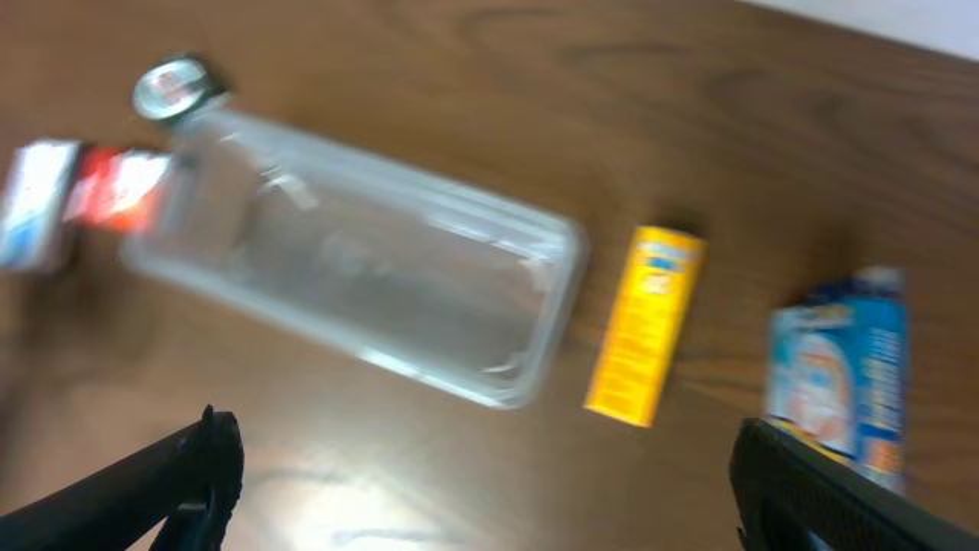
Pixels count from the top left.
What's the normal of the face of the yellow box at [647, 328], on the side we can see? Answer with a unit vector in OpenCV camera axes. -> x=-0.11, y=-0.18, z=-0.98
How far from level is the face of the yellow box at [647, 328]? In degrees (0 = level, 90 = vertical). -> 1 degree
